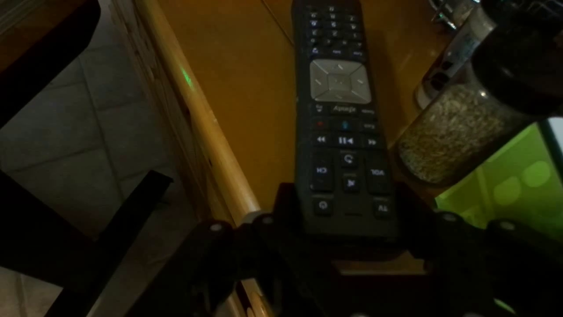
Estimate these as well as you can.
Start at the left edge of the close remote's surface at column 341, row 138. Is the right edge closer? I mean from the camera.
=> No
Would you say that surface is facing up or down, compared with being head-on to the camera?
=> Up
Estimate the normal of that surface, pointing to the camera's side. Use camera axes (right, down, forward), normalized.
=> (0.09, -0.49, -0.87)
